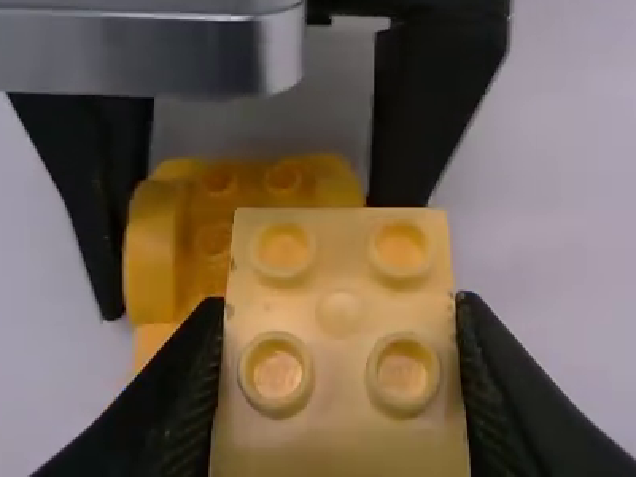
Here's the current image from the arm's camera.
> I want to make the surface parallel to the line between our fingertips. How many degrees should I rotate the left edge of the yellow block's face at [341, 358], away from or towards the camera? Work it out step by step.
Normal (right, down, forward): [-0.04, -0.31, -0.95]
Line between the fingertips: [1.00, -0.01, -0.04]
Result: 0°
